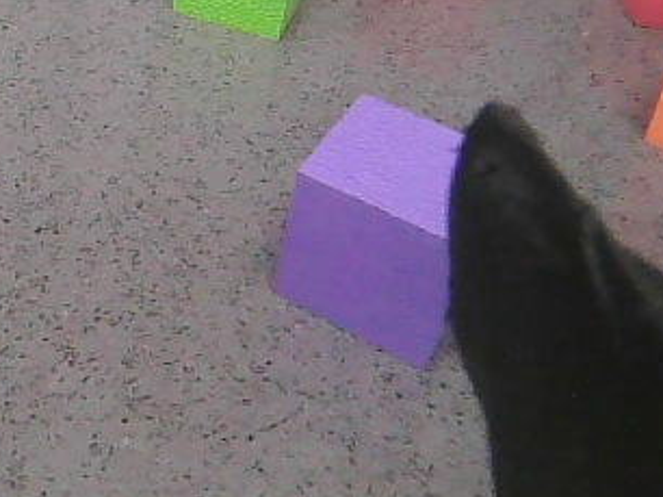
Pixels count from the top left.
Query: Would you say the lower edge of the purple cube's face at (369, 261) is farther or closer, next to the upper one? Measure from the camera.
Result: Farther.
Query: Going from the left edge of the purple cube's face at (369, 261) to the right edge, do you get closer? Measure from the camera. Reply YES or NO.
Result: YES
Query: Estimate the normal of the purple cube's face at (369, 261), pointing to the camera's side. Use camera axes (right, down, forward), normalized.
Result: x=-0.42, y=0.56, z=-0.71
